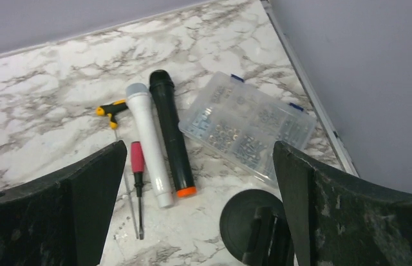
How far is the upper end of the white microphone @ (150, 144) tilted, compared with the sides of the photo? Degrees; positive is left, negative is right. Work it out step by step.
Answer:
Ends: upper (134, 83); lower (167, 207)
Result: 15
